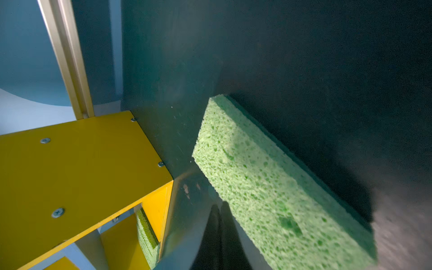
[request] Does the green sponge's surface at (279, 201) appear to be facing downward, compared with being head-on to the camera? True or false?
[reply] true
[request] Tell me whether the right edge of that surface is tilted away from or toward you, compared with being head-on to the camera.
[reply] toward
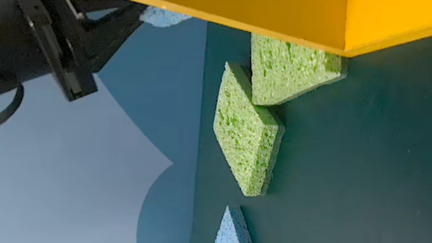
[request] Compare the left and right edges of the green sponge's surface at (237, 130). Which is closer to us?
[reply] right
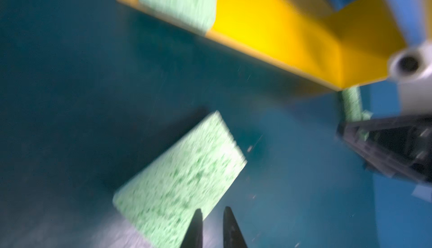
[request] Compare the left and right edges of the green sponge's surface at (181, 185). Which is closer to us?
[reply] left
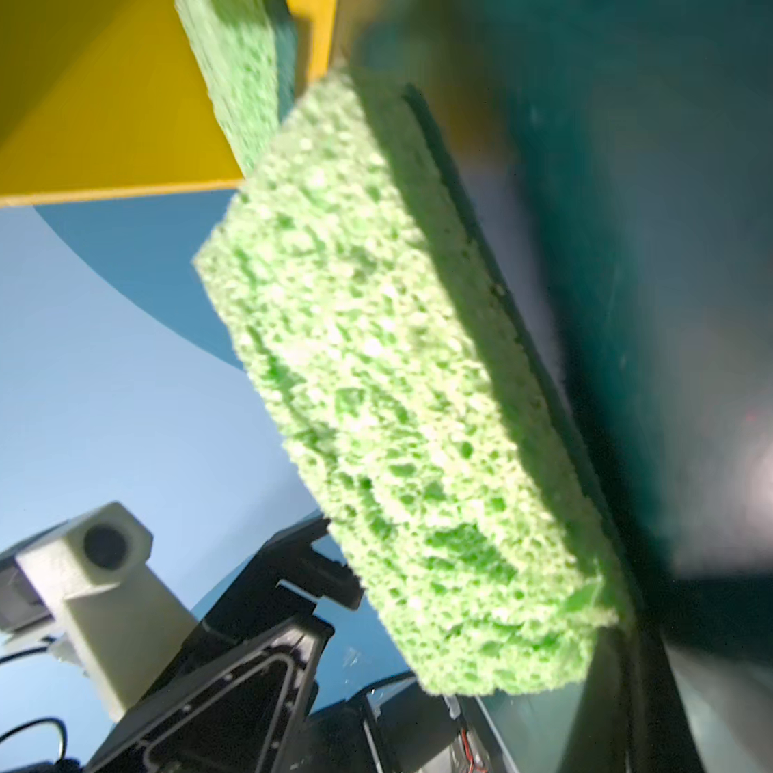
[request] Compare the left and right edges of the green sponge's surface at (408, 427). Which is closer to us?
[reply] right
